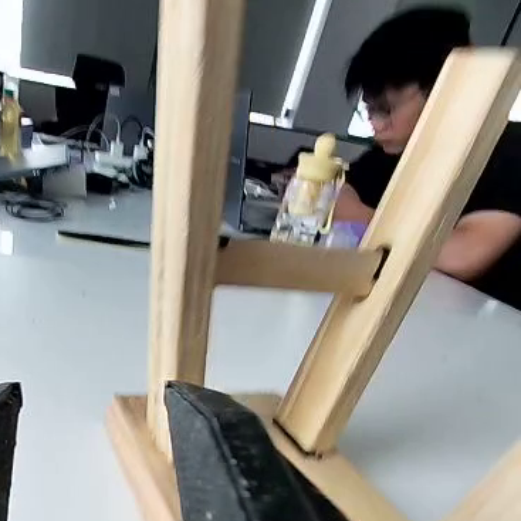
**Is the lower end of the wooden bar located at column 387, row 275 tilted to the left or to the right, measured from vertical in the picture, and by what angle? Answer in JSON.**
{"direction": "left", "degrees": 27}

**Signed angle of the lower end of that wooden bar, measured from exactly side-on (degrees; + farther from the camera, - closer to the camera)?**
3

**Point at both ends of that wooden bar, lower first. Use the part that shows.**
column 296, row 445 and column 497, row 47

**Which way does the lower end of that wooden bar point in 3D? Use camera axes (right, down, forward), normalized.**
(-0.33, 0.94, 0.08)

